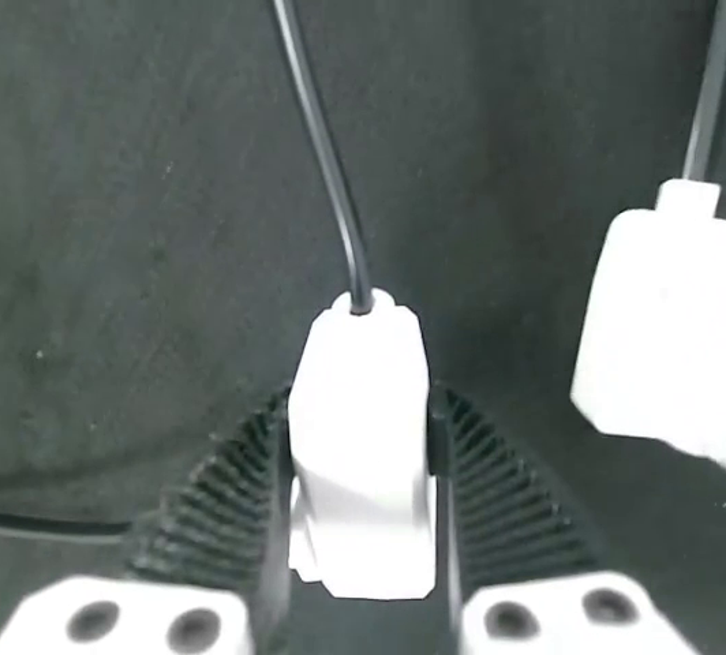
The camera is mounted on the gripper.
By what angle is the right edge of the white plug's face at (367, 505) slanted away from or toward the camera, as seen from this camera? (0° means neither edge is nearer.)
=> 6 degrees toward.
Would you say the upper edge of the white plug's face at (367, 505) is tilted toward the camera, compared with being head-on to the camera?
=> Yep.
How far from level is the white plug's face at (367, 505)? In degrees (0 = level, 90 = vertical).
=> 9 degrees.
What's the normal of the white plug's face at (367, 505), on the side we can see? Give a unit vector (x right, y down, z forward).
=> (-0.10, 0.41, -0.91)
